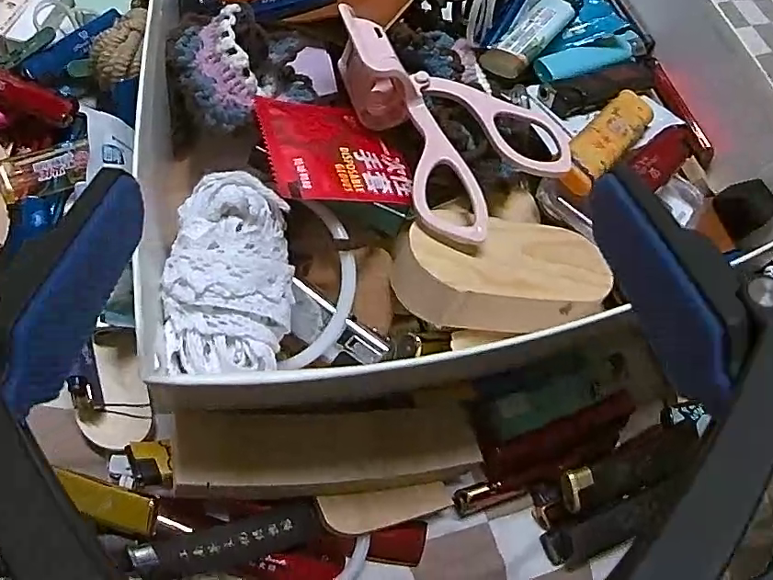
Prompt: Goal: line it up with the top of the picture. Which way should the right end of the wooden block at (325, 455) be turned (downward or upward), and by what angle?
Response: Turn it down by 4°.

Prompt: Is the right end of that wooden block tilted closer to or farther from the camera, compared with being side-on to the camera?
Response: Farther.

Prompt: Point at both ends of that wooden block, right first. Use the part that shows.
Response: (477, 435) and (171, 454)

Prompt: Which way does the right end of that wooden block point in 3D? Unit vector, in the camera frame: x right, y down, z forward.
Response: [0.92, -0.01, 0.39]

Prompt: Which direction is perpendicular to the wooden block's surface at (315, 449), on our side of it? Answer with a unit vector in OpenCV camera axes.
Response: [0.30, -0.61, -0.73]

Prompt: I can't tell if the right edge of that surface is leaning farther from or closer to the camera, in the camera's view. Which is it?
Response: Farther.

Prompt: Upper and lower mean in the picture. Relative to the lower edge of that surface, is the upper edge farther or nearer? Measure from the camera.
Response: Farther.

